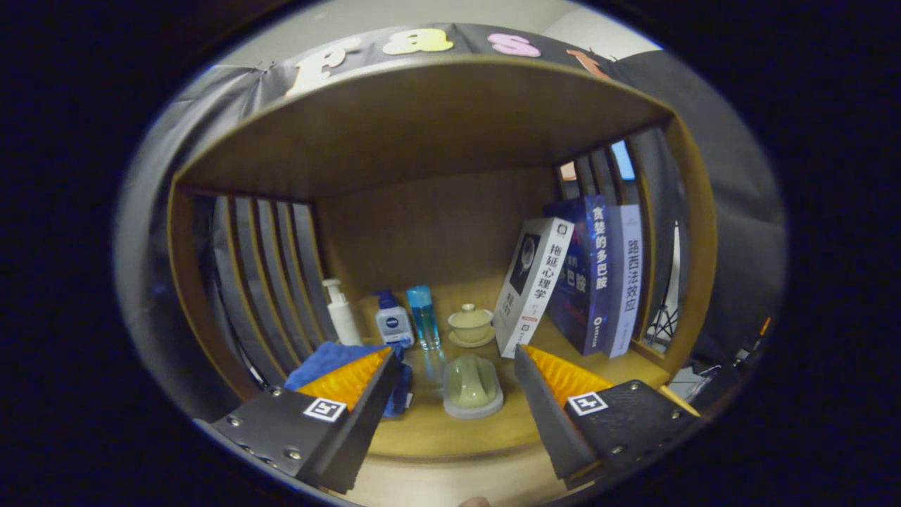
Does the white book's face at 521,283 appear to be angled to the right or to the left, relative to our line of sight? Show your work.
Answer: Normal (right, down, forward): (-0.97, -0.25, 0.02)
Result: To the left.
